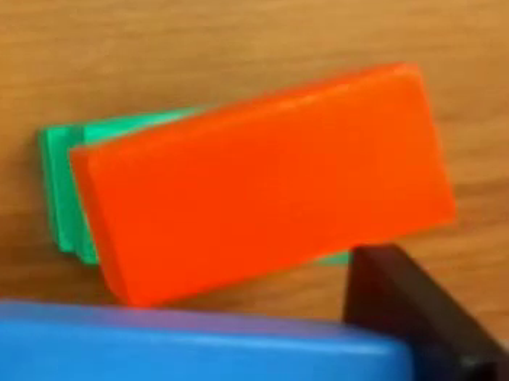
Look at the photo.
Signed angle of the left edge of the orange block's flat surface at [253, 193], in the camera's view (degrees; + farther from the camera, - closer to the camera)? -12
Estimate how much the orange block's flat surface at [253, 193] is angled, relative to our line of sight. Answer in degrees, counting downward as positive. 4
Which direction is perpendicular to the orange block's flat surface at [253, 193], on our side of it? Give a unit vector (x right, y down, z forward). x=0.21, y=0.07, z=-0.98
